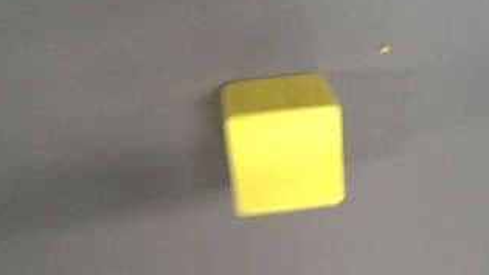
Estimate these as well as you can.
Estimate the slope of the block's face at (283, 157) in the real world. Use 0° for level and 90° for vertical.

5 deg.

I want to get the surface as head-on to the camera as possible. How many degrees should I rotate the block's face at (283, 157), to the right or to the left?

Turn it left by 3 deg.

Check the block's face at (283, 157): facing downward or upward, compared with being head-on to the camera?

Down.

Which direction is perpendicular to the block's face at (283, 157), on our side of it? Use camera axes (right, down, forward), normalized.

[-0.01, 0.33, -0.94]

